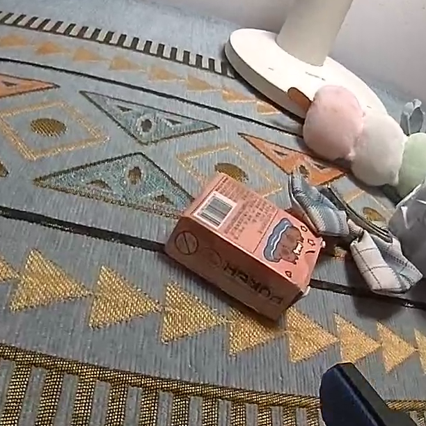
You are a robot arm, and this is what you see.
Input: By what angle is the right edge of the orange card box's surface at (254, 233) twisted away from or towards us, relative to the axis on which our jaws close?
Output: 13° away from us.
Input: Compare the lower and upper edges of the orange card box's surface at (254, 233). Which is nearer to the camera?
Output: The lower edge.
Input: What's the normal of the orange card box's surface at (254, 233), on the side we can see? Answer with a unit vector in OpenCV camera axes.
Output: [0.36, -0.69, -0.62]
